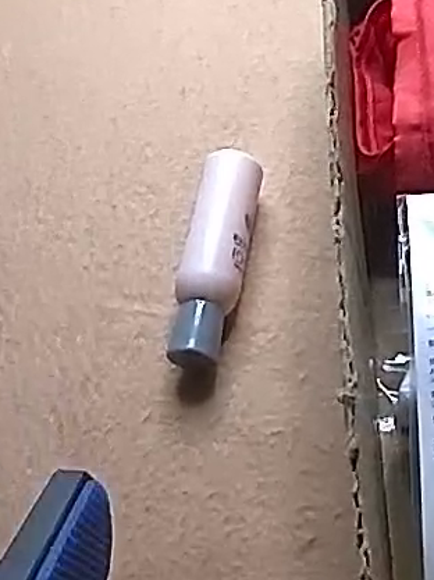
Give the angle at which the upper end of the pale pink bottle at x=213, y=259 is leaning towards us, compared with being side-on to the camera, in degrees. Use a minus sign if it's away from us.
-27
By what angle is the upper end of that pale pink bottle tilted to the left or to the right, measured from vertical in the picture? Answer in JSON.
{"direction": "right", "degrees": 12}
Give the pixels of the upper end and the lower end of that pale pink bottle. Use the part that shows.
x=236, y=149 and x=191, y=369
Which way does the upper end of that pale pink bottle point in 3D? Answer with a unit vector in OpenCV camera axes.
[0.18, -0.89, 0.42]
